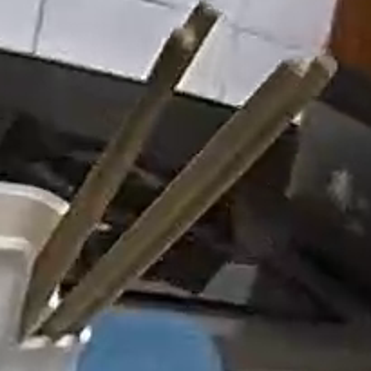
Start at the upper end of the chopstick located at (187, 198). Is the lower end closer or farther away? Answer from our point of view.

farther away

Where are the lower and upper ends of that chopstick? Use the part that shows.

(42, 343) and (324, 50)

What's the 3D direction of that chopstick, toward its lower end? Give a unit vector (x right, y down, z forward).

x=-0.63, y=0.61, z=0.48

